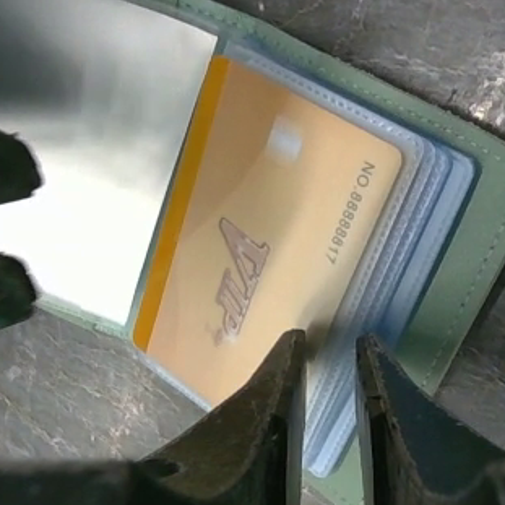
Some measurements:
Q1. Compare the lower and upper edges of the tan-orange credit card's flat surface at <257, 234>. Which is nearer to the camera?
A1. Upper

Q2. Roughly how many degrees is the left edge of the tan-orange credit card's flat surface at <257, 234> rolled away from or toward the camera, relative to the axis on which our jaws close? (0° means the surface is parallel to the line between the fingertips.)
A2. 29 degrees away

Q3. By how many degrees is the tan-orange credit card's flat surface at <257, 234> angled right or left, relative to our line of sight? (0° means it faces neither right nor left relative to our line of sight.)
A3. 36 degrees left

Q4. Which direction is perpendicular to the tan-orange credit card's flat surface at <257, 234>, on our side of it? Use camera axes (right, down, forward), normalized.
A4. (-0.59, 0.18, -0.79)

